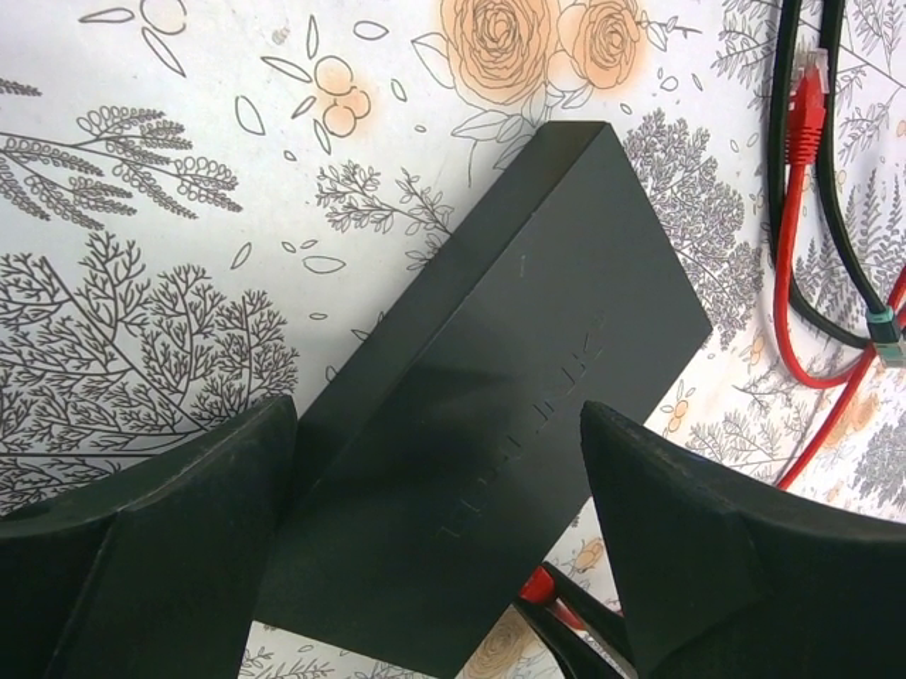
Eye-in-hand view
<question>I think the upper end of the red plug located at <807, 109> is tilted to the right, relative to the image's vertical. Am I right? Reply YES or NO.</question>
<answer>YES</answer>
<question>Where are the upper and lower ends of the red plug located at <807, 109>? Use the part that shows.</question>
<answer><818, 48> and <798, 164></answer>
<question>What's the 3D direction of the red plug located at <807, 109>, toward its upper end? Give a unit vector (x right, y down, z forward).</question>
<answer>x=0.02, y=-0.97, z=-0.26</answer>
